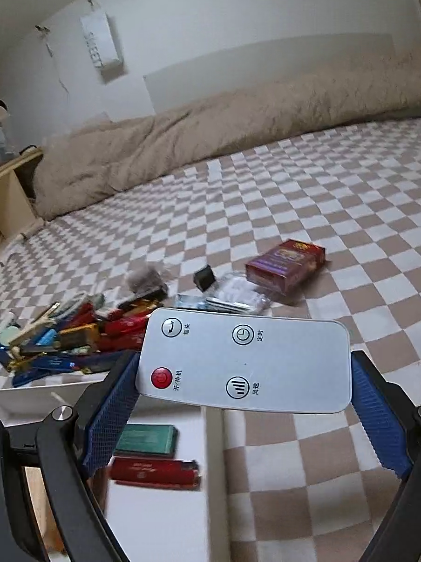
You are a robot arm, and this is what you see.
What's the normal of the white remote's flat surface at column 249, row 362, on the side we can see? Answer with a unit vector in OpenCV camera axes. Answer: (-0.10, -0.45, -0.89)
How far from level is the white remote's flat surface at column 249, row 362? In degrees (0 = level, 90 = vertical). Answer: 29 degrees
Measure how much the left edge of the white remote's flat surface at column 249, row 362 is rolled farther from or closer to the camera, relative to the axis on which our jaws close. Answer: 0 degrees
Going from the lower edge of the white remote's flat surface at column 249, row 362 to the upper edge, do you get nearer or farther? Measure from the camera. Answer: Farther
